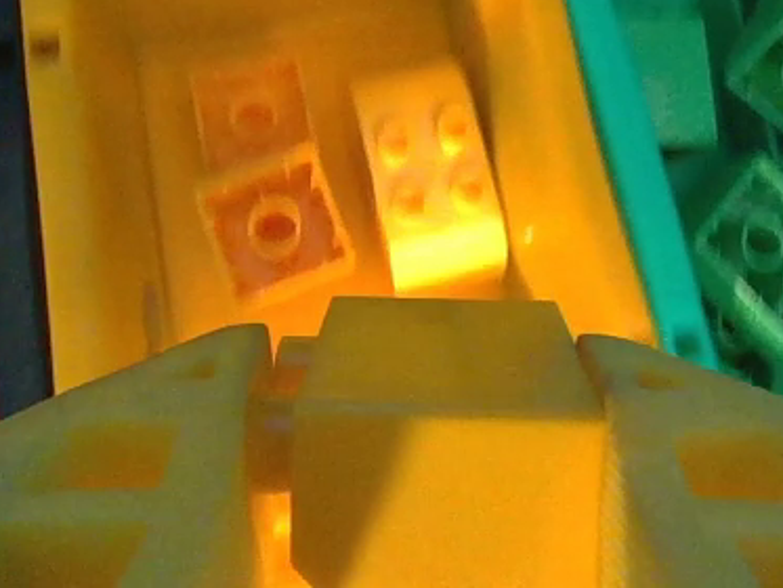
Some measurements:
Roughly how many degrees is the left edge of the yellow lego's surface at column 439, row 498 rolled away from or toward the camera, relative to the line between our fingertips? toward the camera by 1°
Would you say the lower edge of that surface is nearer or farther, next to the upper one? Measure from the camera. farther
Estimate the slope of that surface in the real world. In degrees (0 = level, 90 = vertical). 28°
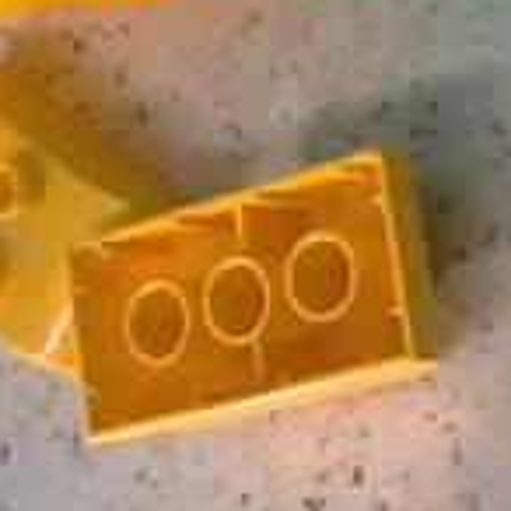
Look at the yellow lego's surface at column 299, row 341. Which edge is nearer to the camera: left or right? the right edge
